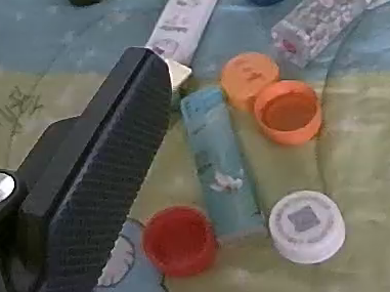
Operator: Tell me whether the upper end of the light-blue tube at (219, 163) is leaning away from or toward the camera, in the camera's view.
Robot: Away.
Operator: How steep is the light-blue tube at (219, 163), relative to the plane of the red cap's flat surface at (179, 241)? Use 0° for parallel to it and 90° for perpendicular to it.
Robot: 2 deg.
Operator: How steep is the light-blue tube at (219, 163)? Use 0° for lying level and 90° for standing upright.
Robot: 1 deg.
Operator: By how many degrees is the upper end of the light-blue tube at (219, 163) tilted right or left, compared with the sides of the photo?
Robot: Left by 16 deg.
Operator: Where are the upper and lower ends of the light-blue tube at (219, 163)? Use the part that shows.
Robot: (198, 86) and (242, 239)
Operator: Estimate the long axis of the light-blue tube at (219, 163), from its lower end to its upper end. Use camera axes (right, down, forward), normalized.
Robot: (-0.18, -0.80, 0.57)
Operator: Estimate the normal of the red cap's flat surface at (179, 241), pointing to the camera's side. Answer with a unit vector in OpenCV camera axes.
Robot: (-0.30, -0.47, -0.83)
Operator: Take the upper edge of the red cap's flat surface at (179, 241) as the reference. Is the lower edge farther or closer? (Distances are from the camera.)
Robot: Closer.
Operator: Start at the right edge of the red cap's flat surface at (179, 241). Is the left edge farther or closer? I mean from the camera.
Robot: Farther.
